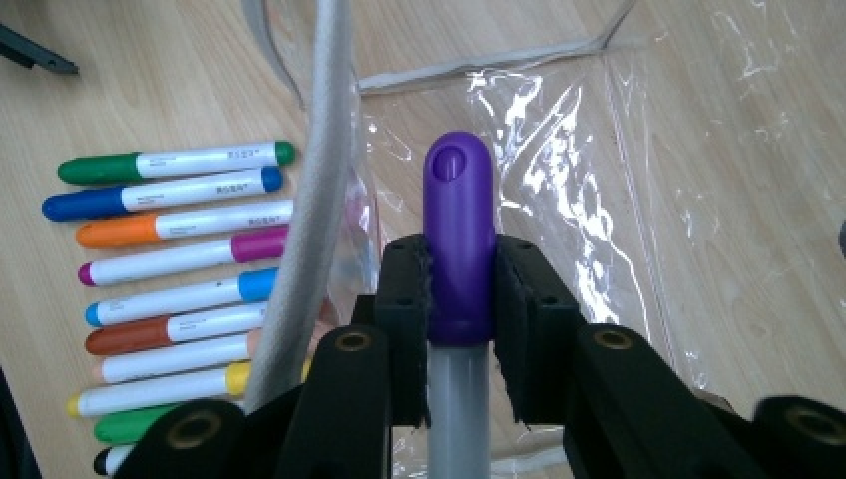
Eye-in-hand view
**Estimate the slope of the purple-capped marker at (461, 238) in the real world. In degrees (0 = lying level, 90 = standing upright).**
4 degrees

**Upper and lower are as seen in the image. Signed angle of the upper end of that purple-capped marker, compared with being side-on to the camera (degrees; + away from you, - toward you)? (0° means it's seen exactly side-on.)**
11

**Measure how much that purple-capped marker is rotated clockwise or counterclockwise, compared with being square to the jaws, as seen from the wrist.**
CW by 1 degree

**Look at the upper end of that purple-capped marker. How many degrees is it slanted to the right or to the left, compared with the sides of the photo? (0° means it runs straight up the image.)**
0 degrees

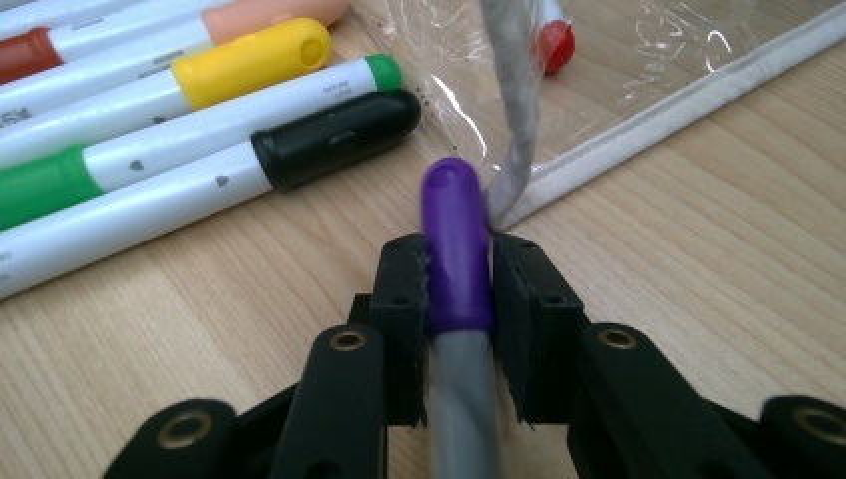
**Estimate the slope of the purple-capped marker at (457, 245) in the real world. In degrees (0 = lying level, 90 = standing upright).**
1 degree

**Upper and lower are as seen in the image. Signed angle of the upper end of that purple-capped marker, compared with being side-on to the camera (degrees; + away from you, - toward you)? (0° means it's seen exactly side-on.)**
26

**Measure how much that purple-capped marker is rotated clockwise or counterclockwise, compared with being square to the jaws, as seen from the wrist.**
CCW by 3 degrees

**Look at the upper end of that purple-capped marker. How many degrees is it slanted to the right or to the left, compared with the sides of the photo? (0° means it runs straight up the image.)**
left by 5 degrees

